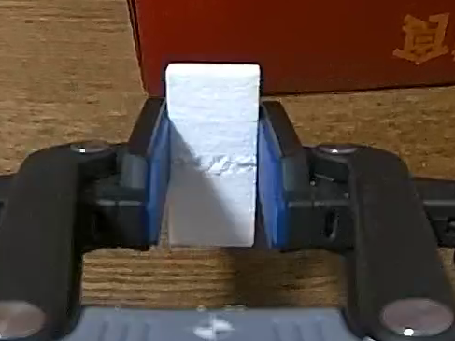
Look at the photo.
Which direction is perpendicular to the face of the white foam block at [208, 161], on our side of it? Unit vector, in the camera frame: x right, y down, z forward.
[-0.05, 0.10, -0.99]
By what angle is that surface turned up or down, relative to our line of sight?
5 degrees down
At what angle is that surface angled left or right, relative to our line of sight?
4 degrees left
